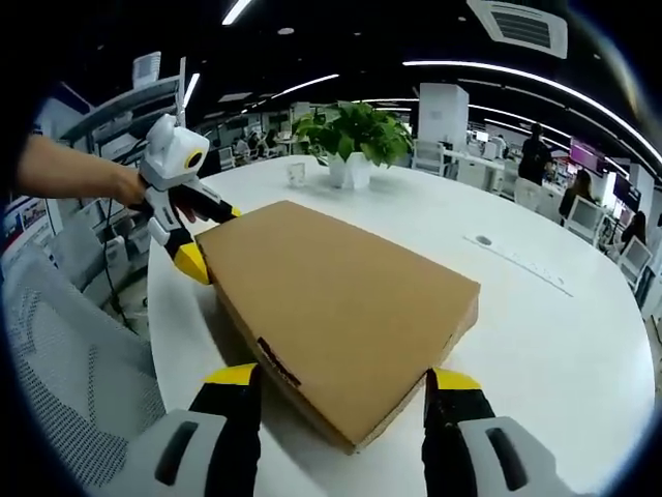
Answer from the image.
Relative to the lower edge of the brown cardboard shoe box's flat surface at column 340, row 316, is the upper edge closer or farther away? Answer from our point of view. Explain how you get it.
Normal (right, down, forward): [-0.09, -0.85, -0.52]
Result: farther away

